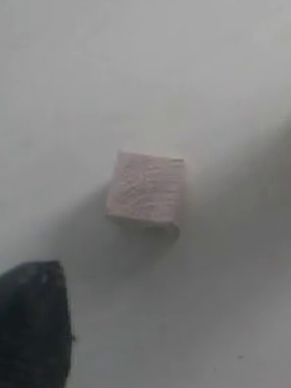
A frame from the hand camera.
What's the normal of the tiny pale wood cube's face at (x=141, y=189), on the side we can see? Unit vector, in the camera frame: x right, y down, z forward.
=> (-0.16, -0.22, -0.96)
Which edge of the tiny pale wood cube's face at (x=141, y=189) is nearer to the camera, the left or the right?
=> Right
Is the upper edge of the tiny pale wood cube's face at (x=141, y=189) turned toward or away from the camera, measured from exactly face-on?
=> Away
